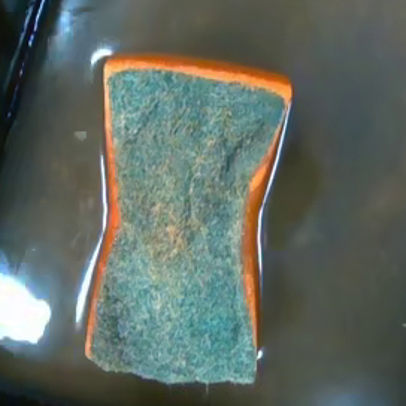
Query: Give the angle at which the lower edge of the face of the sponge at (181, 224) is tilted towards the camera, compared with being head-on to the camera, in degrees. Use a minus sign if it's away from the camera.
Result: -17
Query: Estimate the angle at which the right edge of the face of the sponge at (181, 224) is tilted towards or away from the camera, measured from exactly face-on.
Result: 5° towards
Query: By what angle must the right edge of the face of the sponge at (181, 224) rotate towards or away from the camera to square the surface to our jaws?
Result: 0°
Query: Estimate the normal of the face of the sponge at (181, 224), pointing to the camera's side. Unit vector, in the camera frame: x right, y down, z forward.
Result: [-0.03, 0.25, -0.97]
